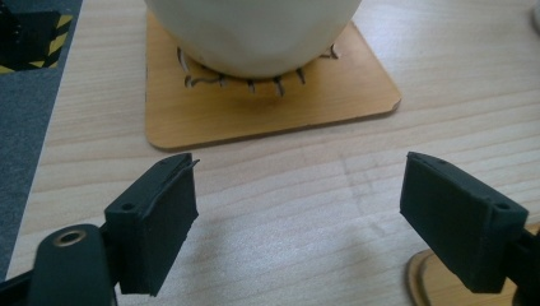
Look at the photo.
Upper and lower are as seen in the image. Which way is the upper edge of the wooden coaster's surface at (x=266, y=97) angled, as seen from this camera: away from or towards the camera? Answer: away from the camera
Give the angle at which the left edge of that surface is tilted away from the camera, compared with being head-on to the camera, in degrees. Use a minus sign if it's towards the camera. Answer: -2
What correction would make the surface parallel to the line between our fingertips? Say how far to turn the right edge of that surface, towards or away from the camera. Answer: turn it towards the camera by 2°
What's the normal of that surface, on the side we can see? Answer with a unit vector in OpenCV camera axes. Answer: (0.03, -0.51, -0.86)
